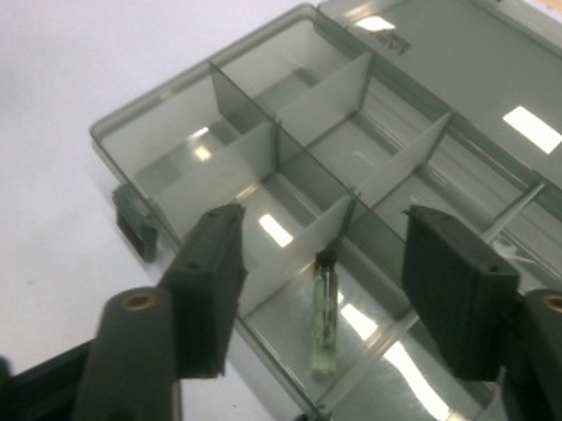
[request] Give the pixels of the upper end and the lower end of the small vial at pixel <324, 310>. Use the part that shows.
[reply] <325, 249> and <324, 375>
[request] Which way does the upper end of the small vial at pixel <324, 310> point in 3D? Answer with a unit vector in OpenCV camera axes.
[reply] (0.05, -0.92, 0.39)
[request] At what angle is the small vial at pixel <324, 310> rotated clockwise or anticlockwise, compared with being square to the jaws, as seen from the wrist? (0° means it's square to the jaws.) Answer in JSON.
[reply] {"direction": "clockwise", "degrees": 3}
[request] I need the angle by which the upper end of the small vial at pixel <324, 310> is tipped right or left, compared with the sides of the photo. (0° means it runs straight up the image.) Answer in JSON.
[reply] {"direction": "none", "degrees": 0}
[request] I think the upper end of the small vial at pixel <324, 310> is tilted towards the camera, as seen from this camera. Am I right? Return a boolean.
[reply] false
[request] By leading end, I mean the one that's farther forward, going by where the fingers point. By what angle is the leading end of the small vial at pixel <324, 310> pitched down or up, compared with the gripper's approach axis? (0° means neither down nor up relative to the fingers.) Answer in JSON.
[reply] {"direction": "up", "degrees": 48}
